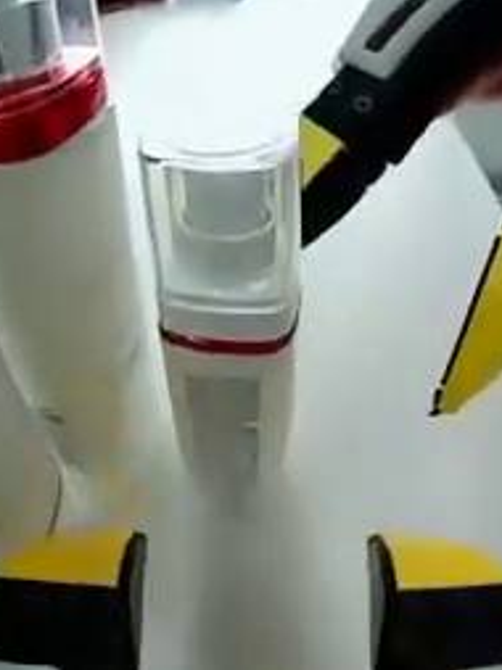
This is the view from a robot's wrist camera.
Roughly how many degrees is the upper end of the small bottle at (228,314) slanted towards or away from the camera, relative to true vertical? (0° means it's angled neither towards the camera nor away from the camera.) 5° away from the camera
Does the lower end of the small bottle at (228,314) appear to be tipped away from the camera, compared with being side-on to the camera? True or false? true
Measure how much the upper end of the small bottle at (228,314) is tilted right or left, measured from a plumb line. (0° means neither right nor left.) 0°
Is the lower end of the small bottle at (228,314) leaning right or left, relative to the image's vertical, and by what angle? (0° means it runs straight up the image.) 2° right
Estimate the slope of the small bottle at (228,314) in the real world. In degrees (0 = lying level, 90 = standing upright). 85°
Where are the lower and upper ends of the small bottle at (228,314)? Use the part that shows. (234,492) and (222,135)
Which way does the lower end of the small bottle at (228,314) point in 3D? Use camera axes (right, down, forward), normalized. [0.00, 0.77, 0.64]
